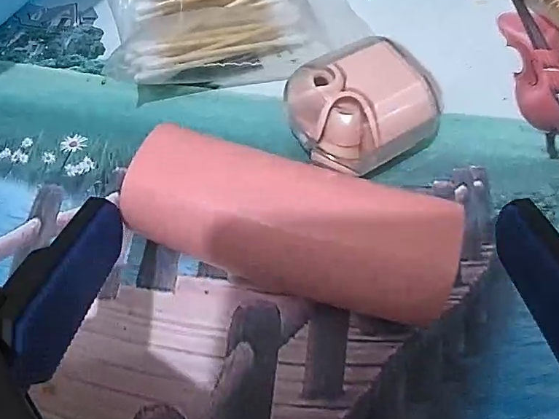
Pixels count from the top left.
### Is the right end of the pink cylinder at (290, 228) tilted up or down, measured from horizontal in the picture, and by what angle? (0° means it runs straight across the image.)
19 degrees down.

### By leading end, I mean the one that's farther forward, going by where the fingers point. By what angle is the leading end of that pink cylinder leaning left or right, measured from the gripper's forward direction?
74 degrees left.

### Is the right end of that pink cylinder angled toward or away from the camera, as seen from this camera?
Toward the camera.

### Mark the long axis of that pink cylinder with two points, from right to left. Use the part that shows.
(456, 275) and (129, 165)

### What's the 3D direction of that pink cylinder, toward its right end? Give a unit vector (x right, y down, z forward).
x=0.93, y=0.32, z=-0.19

